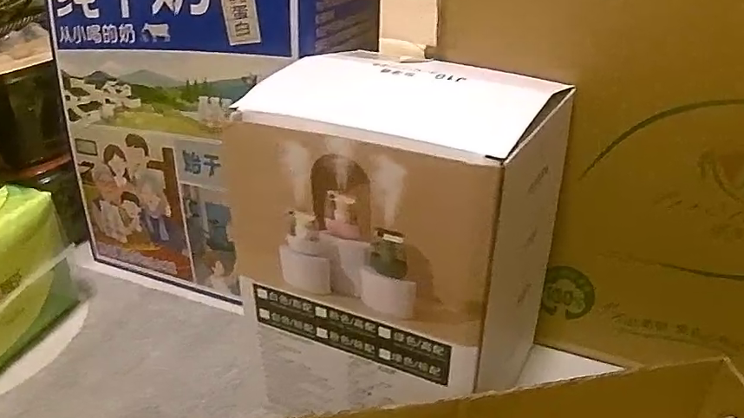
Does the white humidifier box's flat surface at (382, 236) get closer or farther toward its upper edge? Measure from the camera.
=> Closer.
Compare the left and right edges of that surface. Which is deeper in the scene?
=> The left edge.
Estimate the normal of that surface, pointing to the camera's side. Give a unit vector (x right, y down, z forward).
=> (-0.46, 0.40, -0.79)
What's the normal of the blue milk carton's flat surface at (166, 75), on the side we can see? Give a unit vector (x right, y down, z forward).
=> (-0.43, 0.41, -0.81)
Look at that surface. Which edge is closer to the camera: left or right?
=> The right edge.
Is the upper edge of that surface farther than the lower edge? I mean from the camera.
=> No.
